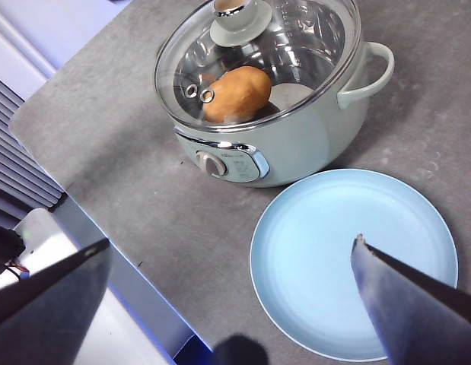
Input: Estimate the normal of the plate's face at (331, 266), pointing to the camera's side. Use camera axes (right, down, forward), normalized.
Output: (-0.33, -0.48, -0.81)
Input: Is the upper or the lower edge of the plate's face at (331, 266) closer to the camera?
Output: Lower.
